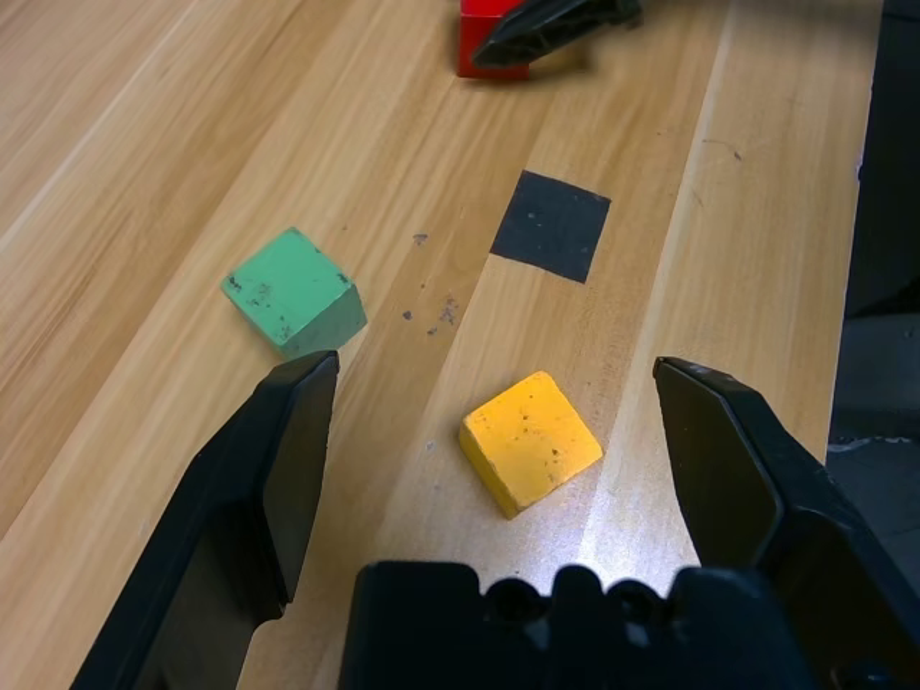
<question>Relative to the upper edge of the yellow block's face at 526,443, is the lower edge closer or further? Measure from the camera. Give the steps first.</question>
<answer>Normal (right, down, forward): [0.00, -0.39, -0.92]
Result: Closer</answer>
